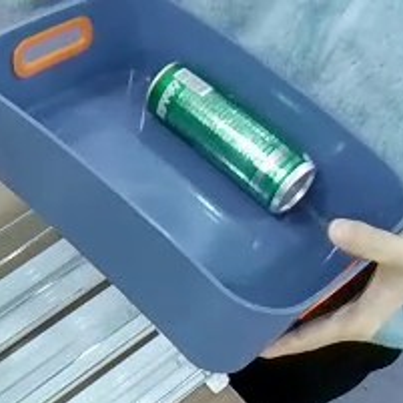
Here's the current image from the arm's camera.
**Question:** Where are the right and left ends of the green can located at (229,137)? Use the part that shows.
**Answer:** (303,197) and (152,82)

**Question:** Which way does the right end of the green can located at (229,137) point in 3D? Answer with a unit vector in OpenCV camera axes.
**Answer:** [0.73, 0.60, -0.33]

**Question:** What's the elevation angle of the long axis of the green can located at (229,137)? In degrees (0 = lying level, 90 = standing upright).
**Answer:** 1 degree.

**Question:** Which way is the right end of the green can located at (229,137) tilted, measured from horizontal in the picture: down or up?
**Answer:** Down.

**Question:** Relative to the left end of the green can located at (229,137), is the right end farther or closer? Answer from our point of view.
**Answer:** Closer.

